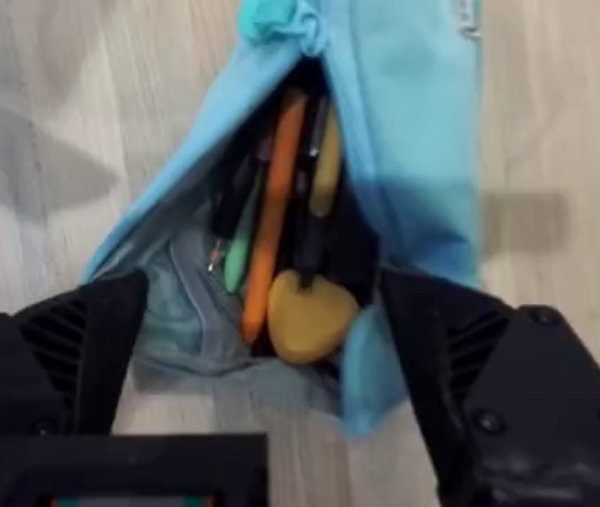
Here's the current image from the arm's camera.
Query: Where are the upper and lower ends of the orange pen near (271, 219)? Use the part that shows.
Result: (296, 89) and (247, 344)
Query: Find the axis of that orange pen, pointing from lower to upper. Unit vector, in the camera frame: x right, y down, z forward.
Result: (0.20, -0.95, -0.24)
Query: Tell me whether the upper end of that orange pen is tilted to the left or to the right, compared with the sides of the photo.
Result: to the right
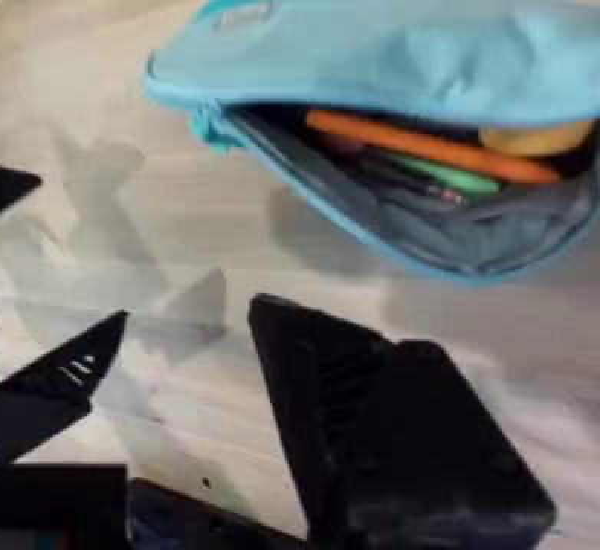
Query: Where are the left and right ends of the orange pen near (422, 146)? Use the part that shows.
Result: (306, 116) and (559, 181)
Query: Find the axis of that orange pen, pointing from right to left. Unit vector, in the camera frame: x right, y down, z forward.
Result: (-0.92, -0.36, 0.12)
